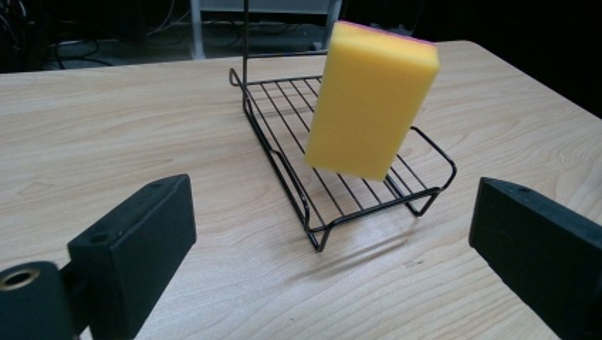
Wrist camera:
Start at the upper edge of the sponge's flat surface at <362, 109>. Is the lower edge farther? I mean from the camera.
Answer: yes
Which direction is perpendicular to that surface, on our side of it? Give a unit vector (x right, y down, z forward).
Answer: (-0.16, 0.68, -0.71)
